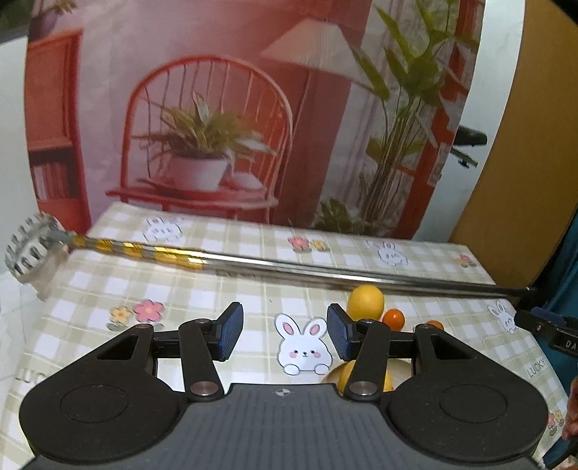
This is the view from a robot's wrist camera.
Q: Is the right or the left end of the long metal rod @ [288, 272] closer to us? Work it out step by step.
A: Ends: right [529, 293]; left [48, 234]
Axis, left to right (right, down, forward): [0.98, 0.14, 0.14]
Result: the left end
